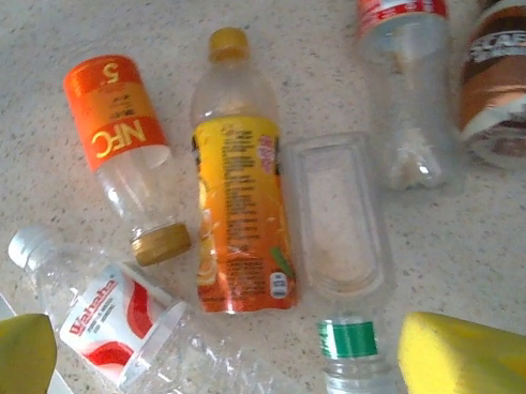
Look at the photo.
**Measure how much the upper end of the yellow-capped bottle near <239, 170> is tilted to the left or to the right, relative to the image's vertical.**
5° left

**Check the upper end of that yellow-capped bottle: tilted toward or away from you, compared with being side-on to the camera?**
away

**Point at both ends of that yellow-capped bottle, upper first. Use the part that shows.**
<227, 28> and <251, 311>

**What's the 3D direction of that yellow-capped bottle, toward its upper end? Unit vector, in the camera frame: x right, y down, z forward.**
x=-0.10, y=-0.94, z=0.32

